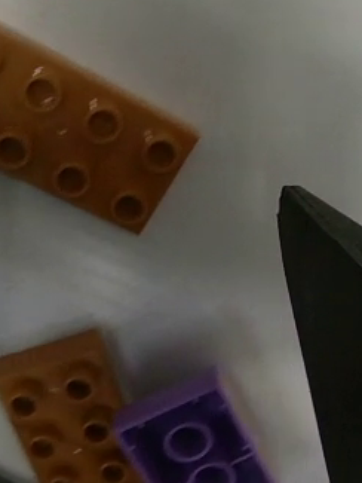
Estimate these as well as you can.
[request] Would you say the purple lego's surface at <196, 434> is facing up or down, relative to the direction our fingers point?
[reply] Up.
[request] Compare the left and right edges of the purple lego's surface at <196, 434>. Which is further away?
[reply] Right.
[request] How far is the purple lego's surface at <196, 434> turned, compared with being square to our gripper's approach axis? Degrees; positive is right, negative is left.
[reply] 5
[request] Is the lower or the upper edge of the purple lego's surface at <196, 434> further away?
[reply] Lower.
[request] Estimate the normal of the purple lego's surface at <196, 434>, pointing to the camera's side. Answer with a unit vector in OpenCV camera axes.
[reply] x=0.10, y=0.46, z=-0.88
